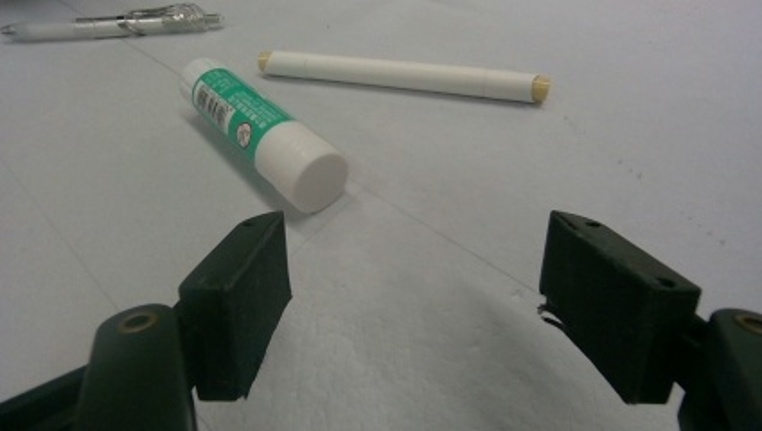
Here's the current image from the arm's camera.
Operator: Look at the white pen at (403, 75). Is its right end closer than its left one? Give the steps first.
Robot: Ends: right (548, 89); left (259, 61)
Axis, left to right (right, down, forward): [0.96, 0.17, -0.21]
Result: yes
